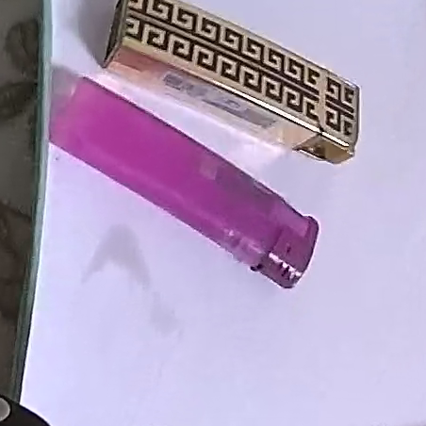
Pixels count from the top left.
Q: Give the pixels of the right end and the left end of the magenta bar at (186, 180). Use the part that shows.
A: (308, 264) and (57, 102)
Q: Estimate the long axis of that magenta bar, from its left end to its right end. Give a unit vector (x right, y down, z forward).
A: [0.81, 0.49, 0.31]
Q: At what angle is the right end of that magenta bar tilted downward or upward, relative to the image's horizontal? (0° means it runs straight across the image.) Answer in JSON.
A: {"direction": "down", "degrees": 33}
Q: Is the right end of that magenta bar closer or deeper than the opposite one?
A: Deeper
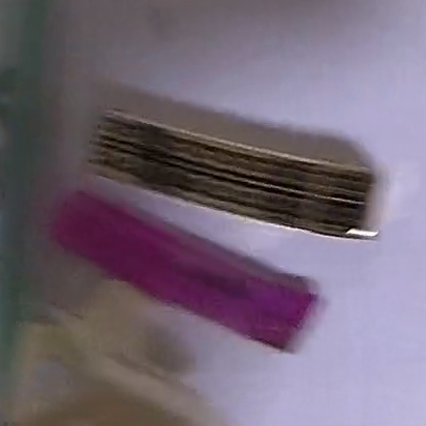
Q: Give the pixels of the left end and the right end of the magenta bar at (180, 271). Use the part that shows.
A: (58, 204) and (307, 326)
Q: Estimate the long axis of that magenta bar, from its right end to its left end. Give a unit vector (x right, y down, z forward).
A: [-0.88, -0.44, 0.18]
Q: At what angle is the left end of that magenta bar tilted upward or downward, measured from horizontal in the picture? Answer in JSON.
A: {"direction": "up", "degrees": 26}
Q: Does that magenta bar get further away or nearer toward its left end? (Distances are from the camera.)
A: Further away
